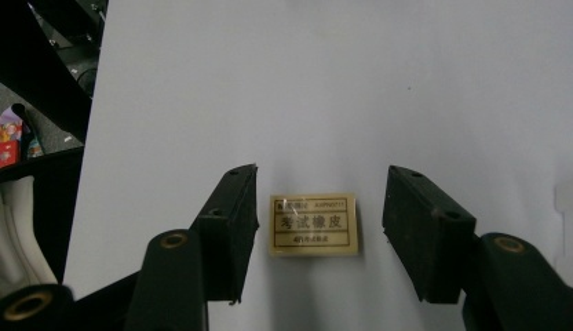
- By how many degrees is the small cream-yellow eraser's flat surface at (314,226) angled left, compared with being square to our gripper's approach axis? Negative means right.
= 8
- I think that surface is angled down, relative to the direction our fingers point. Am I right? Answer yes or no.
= No
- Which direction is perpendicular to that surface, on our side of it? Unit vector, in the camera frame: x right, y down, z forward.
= [-0.12, -0.32, -0.94]
